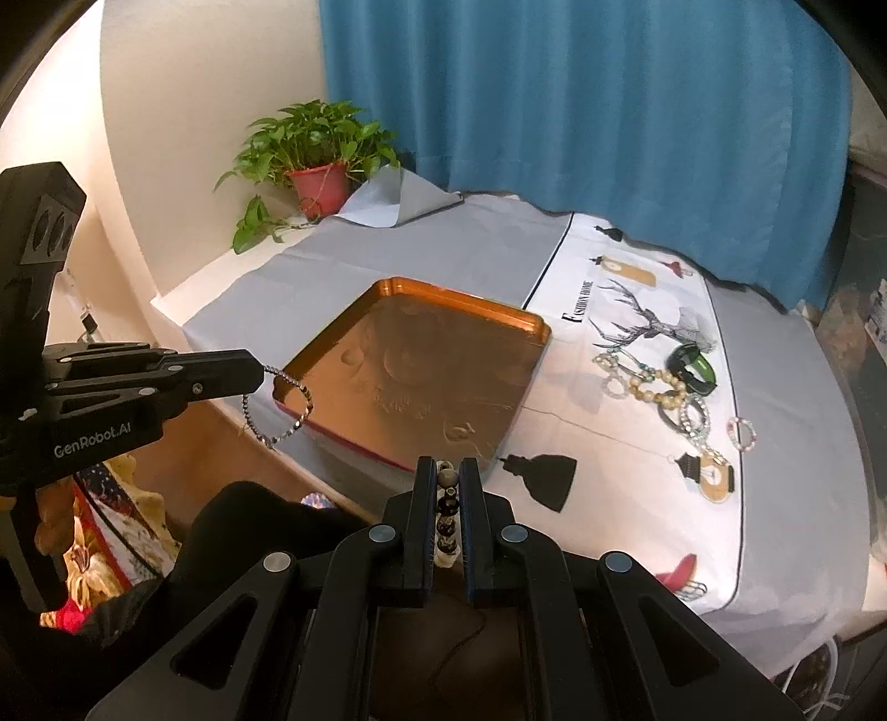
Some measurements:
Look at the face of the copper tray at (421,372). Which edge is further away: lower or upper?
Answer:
upper
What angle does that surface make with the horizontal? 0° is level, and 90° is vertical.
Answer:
0 degrees
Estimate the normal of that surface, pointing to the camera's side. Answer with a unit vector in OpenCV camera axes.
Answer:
(-0.03, -0.72, -0.70)
